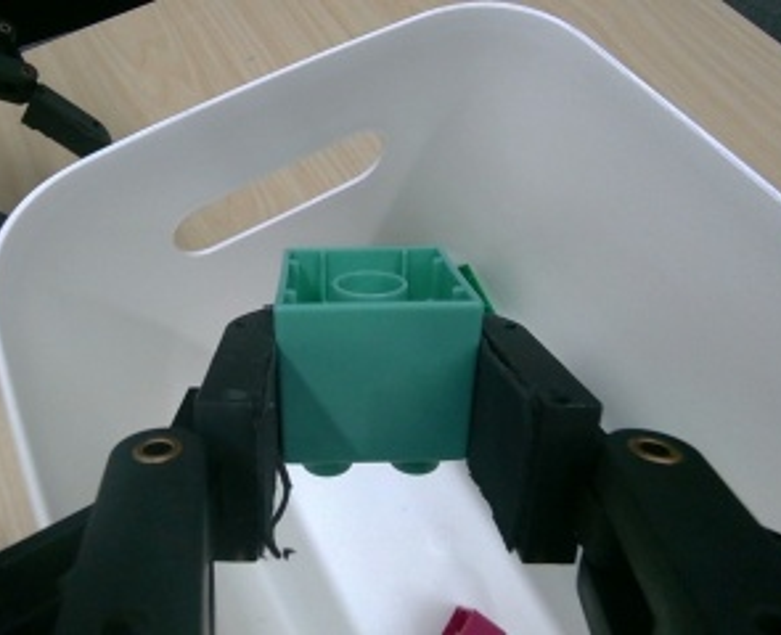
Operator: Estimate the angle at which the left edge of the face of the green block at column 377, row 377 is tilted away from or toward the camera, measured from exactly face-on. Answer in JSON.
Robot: {"direction": "toward", "degrees": 6}
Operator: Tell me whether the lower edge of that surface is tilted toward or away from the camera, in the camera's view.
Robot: away
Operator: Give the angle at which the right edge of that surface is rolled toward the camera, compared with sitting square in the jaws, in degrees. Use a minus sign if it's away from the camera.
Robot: 0
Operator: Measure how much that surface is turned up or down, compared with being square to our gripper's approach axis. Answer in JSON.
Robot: {"direction": "none", "degrees": 0}
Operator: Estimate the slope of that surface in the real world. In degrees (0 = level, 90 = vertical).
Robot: 45°
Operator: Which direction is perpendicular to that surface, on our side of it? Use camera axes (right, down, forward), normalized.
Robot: (0.12, 0.32, -0.94)
